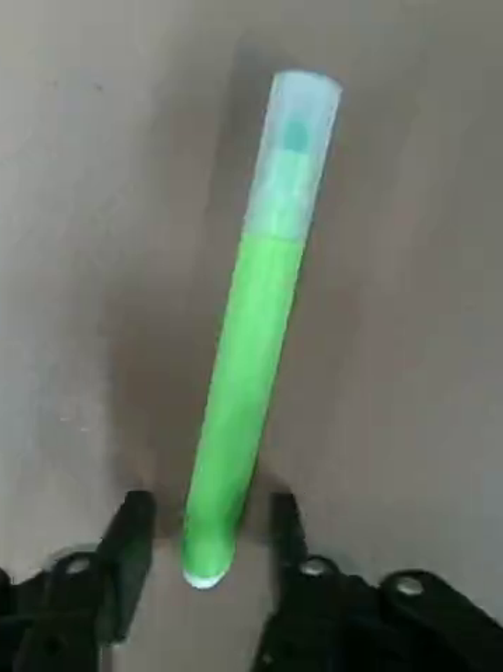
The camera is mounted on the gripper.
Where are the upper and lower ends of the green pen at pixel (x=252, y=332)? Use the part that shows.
(x=308, y=72) and (x=198, y=587)
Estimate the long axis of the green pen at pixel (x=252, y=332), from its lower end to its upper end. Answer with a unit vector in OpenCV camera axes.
x=0.20, y=-0.95, z=-0.23
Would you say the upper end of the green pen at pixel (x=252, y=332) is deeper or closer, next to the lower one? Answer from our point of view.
closer
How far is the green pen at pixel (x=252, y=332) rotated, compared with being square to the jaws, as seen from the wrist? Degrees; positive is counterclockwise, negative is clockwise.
-12
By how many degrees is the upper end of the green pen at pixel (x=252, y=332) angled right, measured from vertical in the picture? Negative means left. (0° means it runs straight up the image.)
12
